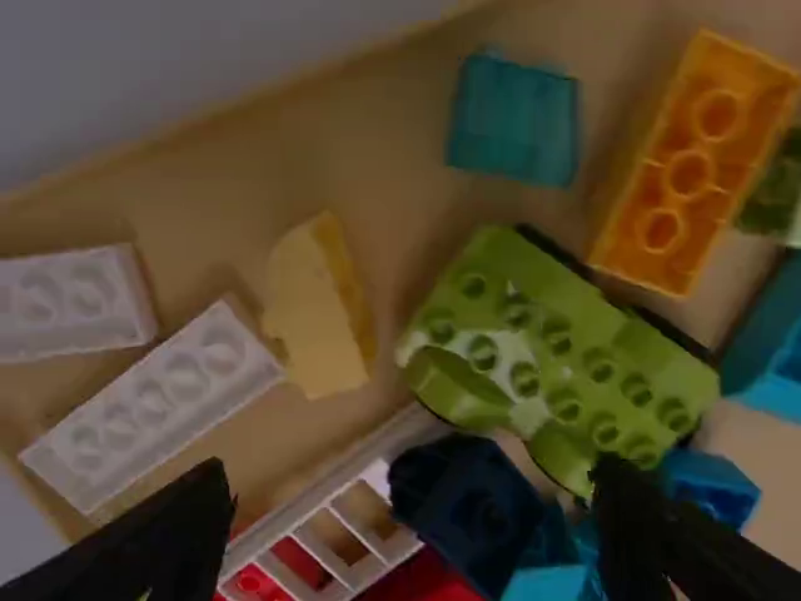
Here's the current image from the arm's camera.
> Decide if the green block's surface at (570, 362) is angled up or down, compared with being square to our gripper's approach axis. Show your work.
Normal (right, down, forward): [0.08, 0.25, -0.96]
Fingers: [0.02, -0.43, 0.90]
Result: up
